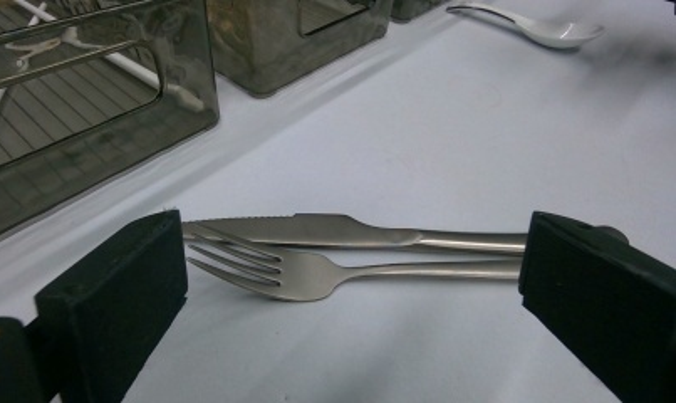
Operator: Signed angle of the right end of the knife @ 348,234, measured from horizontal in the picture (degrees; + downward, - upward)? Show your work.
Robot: Ends: right 525,245; left 183,223
Result: 4
